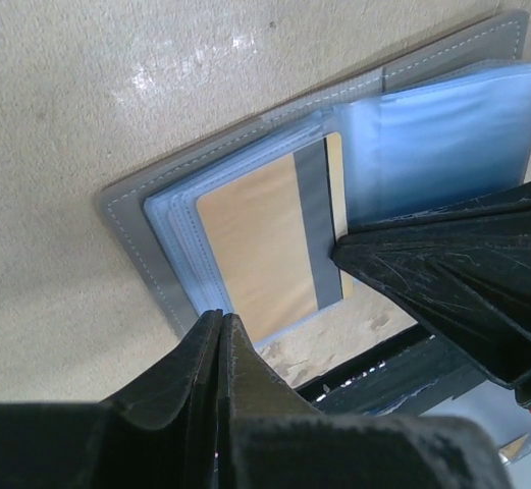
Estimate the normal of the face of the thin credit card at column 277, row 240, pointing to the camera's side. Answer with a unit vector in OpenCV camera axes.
x=0.39, y=0.59, z=-0.71

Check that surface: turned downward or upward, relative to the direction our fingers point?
Up.

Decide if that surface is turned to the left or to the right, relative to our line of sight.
Right.

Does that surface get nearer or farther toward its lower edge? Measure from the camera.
Farther.

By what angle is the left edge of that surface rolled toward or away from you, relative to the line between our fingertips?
Toward by 21°.

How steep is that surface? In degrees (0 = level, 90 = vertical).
4°.

